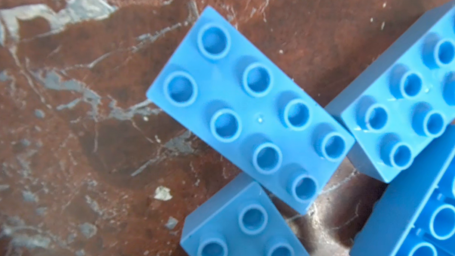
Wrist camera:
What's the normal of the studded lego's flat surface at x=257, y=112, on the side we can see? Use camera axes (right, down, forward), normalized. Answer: (0.07, 0.03, -1.00)
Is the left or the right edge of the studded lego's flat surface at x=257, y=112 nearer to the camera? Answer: left
